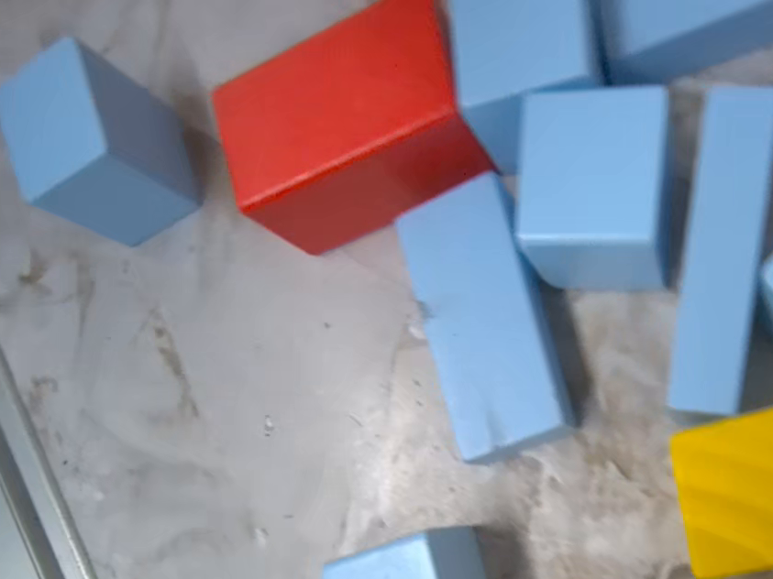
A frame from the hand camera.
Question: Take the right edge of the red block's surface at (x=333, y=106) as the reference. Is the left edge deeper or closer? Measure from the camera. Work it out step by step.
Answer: Normal (right, down, forward): x=-0.48, y=-0.27, z=-0.83
Result: deeper

